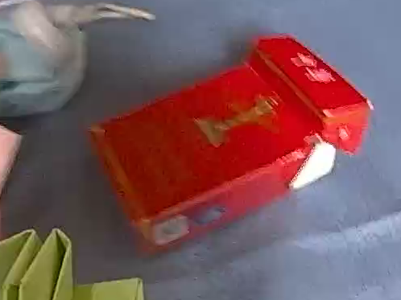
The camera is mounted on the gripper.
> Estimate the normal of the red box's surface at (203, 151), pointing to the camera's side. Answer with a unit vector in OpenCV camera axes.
x=-0.09, y=-0.65, z=-0.76
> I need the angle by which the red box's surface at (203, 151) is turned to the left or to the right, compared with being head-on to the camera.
Left by 6°
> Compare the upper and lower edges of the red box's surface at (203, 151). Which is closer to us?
Lower
